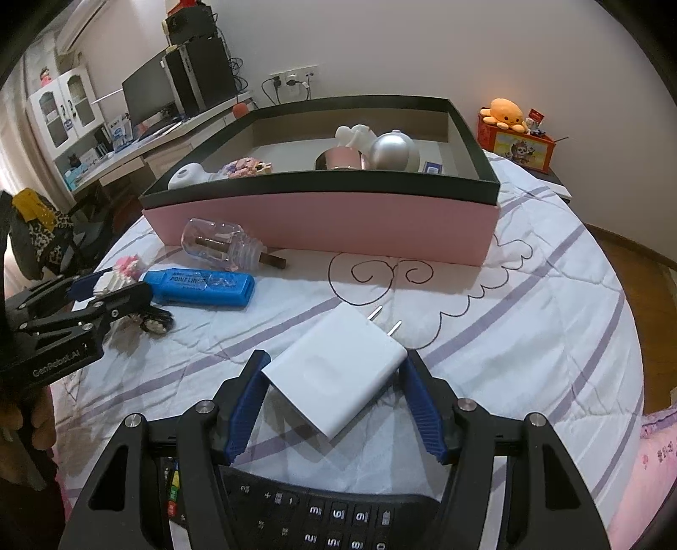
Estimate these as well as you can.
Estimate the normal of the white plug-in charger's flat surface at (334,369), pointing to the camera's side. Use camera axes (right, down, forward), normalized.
(0.02, -0.62, -0.78)
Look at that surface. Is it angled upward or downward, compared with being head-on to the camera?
upward
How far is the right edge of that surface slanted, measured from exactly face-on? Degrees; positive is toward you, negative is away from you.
-1
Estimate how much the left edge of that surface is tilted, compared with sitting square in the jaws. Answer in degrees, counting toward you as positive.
0
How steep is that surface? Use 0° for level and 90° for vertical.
10 degrees
